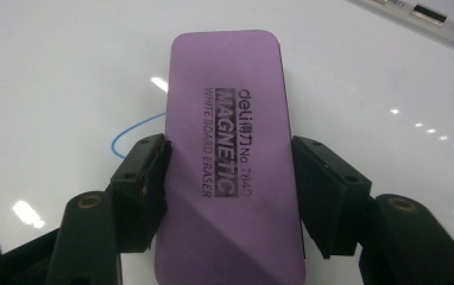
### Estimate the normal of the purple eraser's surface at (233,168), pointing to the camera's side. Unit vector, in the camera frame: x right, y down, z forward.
(0.03, -0.32, -0.95)

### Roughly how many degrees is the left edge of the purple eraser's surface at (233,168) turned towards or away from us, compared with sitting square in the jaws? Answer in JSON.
{"direction": "away", "degrees": 4}

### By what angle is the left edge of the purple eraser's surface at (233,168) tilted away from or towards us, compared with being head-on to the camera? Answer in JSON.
{"direction": "towards", "degrees": 3}

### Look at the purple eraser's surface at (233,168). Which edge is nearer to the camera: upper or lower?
Lower

